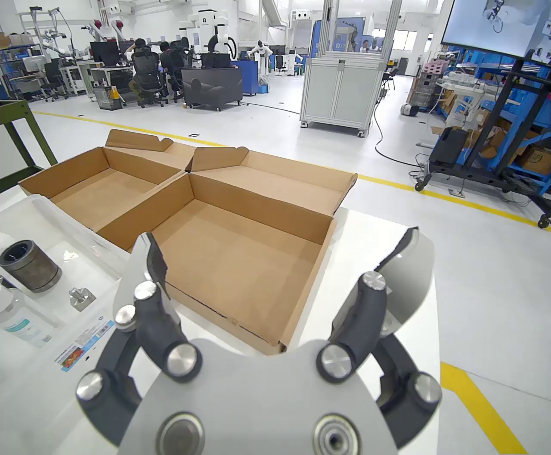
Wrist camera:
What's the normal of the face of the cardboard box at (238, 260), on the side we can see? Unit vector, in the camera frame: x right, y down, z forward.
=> x=0.04, y=-0.72, z=-0.69
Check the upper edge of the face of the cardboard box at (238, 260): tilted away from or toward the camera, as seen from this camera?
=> away
